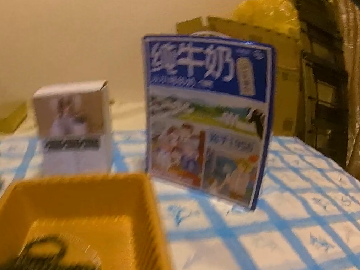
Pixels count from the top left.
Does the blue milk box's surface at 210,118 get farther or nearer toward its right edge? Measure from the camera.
Nearer.
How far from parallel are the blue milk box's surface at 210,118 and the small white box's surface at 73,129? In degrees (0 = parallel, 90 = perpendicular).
32 deg.
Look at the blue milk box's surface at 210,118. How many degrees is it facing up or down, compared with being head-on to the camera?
Down by 8 deg.
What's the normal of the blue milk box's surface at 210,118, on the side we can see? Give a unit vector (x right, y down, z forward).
[-0.40, 0.20, -0.89]
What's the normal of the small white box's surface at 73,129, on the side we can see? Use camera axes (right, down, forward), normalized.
[0.14, 0.25, -0.96]
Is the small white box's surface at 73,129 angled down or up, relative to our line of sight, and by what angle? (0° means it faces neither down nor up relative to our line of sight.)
Down by 14 deg.
